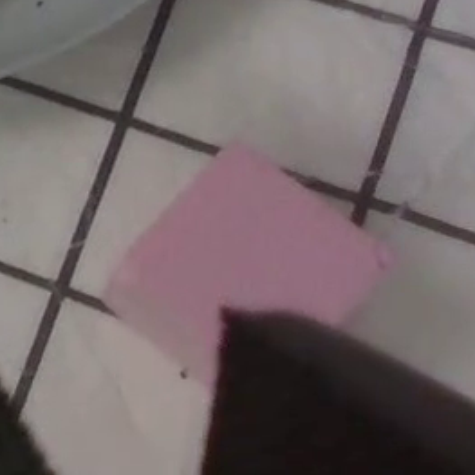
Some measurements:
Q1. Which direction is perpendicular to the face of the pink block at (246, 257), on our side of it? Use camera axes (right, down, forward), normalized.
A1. x=0.14, y=-0.21, z=-0.97

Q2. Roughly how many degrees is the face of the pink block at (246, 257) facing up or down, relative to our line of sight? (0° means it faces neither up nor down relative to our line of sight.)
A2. 11 degrees up.

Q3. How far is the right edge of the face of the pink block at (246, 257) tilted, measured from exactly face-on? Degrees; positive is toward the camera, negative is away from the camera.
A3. -9

